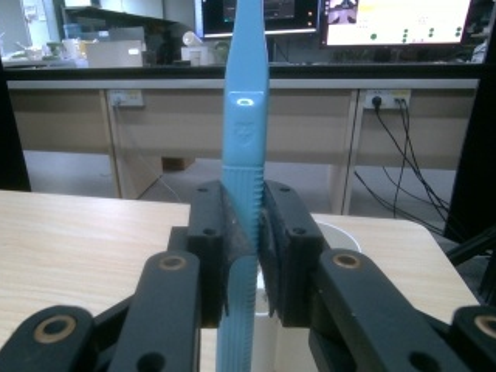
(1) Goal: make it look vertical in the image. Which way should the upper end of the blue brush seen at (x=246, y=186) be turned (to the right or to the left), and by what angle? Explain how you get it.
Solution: Ends: upper (x=248, y=0); lower (x=243, y=371)
Result: Turn it 1° left
